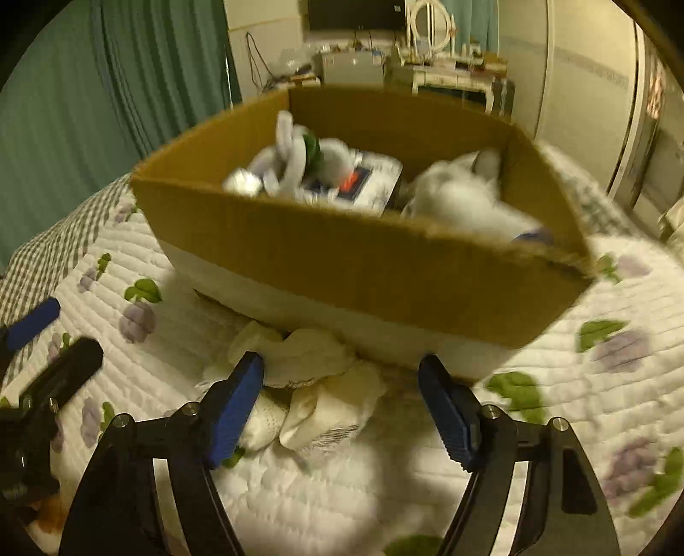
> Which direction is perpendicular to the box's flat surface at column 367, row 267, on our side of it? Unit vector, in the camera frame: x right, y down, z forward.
[-0.32, 0.71, -0.63]
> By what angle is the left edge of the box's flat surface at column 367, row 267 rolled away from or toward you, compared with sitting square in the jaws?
Away from me by 19 deg
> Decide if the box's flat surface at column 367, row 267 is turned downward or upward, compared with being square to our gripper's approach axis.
Downward
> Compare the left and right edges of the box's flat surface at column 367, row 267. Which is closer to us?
The right edge
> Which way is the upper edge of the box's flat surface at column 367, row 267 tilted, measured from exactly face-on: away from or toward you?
Toward me
